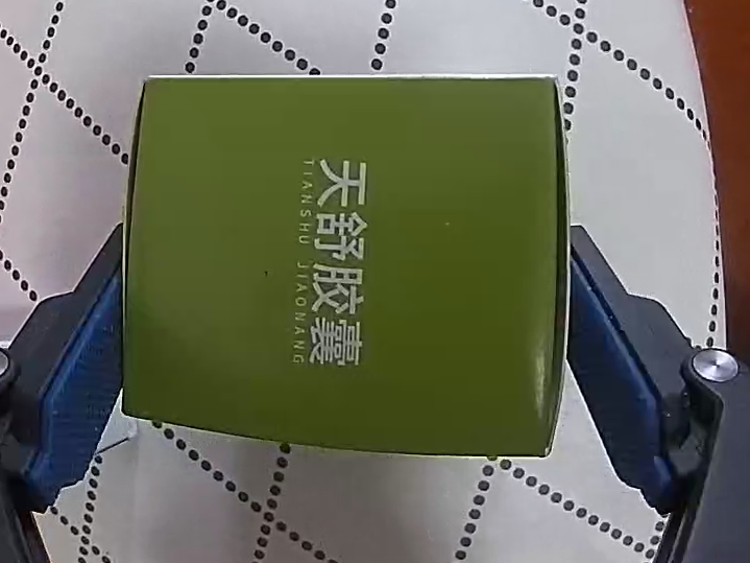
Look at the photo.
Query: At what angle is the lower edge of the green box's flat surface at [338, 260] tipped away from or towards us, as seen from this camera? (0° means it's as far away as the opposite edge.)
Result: towards by 2 degrees
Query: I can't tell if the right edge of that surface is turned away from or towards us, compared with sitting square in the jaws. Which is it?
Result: towards
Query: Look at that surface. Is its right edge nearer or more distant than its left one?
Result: nearer
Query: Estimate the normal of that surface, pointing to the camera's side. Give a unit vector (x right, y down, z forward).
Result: [-0.12, 0.00, -0.99]
